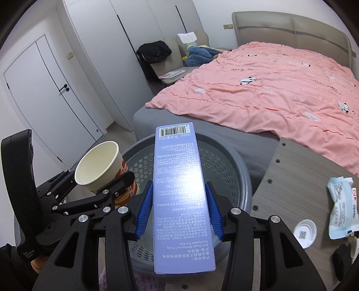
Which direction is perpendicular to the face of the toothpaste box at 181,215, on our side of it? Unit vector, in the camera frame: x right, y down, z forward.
x=-0.14, y=-0.69, z=-0.71

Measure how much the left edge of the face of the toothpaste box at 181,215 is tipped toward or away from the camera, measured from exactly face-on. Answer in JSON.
{"direction": "away", "degrees": 7}

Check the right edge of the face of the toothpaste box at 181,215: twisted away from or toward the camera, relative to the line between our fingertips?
toward

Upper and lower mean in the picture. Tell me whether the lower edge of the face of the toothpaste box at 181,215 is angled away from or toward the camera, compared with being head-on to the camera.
toward

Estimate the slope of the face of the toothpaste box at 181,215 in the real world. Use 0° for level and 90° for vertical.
12 degrees

